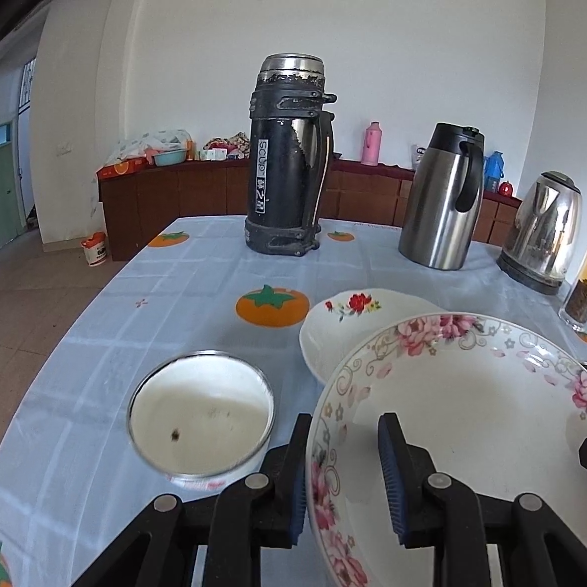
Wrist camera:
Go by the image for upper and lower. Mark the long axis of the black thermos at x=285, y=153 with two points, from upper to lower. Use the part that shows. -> x=294, y=53 and x=282, y=257
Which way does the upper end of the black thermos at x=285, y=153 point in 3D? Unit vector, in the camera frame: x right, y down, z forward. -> x=0.00, y=-0.86, z=-0.51
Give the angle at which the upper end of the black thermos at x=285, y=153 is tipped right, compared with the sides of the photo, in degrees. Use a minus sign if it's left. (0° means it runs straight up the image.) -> 3
